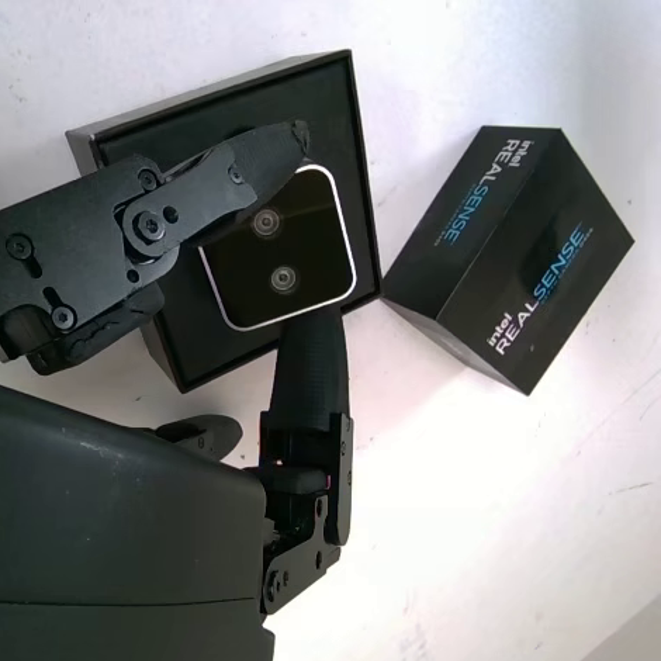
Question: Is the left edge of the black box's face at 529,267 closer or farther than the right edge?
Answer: closer

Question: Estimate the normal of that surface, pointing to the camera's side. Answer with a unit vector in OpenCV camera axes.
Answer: x=0.56, y=0.34, z=-0.76

